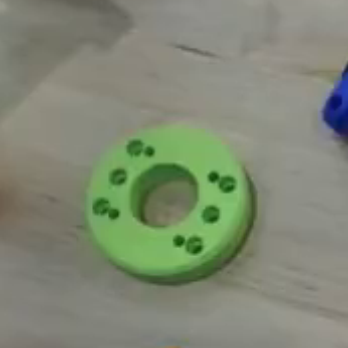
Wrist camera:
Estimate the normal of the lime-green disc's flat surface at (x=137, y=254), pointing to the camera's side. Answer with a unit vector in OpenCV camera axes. (-0.27, -0.44, -0.86)
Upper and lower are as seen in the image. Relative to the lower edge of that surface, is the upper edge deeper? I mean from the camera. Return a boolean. True
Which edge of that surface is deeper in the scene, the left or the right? Left
